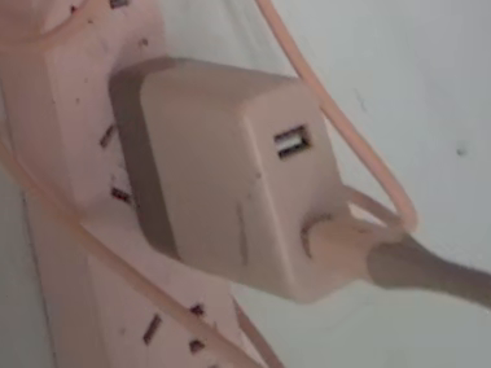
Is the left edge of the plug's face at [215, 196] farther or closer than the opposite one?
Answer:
Farther.
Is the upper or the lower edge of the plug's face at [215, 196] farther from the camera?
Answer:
Lower.
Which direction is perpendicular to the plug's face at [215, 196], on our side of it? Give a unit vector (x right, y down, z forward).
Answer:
x=-0.65, y=0.31, z=-0.69
